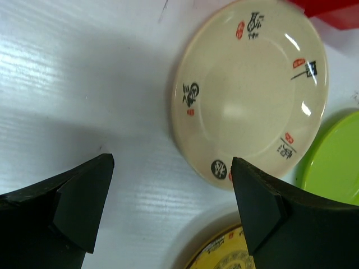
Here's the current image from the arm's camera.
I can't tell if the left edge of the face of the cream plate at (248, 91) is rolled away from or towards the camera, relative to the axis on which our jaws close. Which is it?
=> towards
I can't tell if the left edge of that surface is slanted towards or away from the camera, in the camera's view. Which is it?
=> towards
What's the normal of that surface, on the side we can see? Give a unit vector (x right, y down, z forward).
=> [0.37, 0.23, -0.90]
